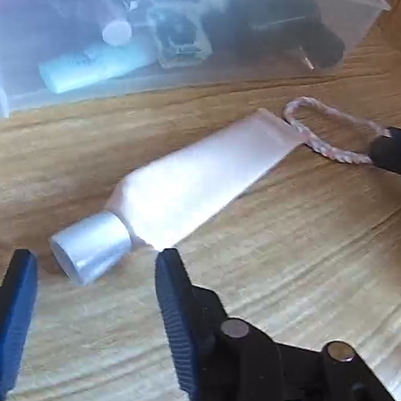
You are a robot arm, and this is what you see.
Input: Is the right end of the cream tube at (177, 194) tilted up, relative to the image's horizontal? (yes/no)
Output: yes
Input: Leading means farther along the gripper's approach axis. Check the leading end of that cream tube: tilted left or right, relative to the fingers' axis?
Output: right
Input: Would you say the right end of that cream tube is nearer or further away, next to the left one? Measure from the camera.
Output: further away
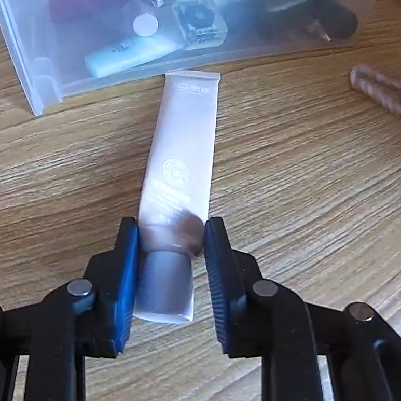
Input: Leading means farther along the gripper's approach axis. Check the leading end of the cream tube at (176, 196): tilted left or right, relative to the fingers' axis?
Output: right
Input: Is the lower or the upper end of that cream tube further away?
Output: upper
